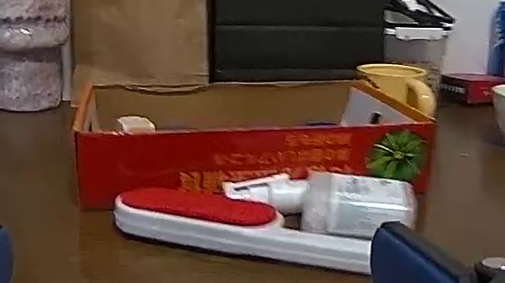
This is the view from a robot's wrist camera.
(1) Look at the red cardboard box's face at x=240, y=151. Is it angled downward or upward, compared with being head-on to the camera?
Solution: downward
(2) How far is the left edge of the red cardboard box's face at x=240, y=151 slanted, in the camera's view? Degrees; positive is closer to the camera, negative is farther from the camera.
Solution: 11
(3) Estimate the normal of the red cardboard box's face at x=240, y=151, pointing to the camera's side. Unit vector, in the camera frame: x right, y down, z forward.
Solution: x=0.19, y=0.30, z=-0.93
